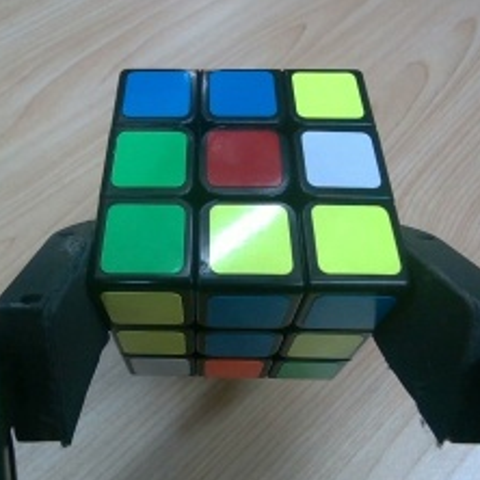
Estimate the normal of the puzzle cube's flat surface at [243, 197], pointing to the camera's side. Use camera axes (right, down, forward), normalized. x=0.07, y=-0.48, z=-0.88
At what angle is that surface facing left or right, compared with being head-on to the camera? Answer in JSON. {"direction": "right", "degrees": 5}
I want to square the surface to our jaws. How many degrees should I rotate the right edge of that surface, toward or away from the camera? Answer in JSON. {"turn": "none", "degrees": 0}
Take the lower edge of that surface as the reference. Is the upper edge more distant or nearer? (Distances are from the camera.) More distant.
